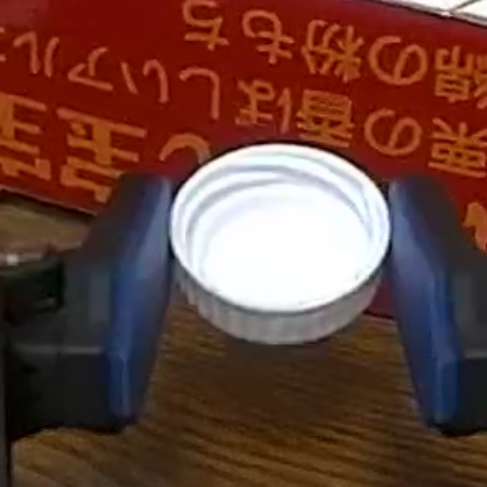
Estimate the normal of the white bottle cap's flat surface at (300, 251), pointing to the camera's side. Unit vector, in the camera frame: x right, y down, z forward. [0.06, -0.65, -0.76]
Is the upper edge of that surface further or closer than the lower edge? further
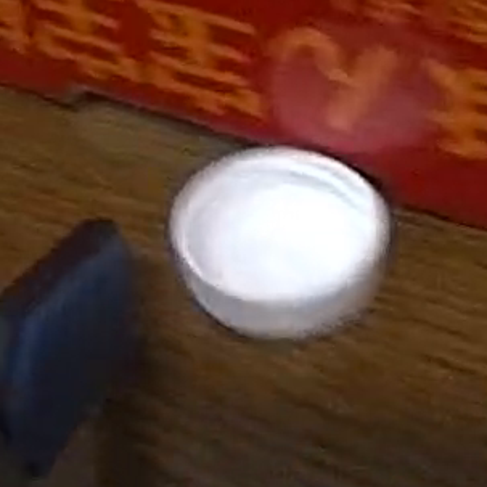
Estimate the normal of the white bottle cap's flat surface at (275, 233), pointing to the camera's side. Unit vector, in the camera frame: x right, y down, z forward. [-0.11, -0.64, -0.76]
